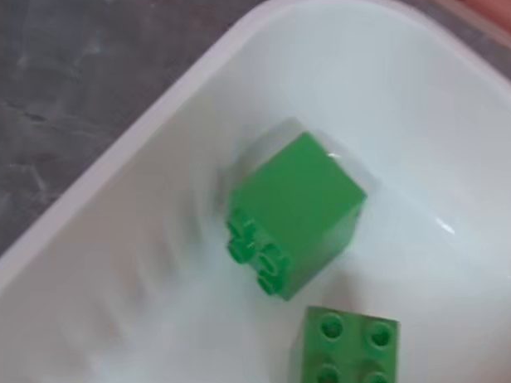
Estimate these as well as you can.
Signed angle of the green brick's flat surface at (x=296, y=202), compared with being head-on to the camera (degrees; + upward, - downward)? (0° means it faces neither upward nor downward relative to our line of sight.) 32
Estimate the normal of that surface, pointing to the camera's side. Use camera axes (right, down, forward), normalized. [0.05, -0.54, -0.84]
